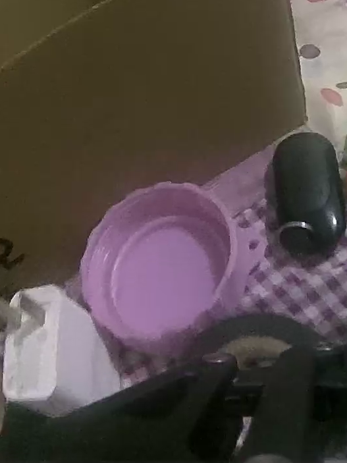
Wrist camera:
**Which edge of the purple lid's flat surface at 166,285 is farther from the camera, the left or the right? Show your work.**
Normal (right, down, forward): [-0.25, -0.49, -0.83]
Result: left

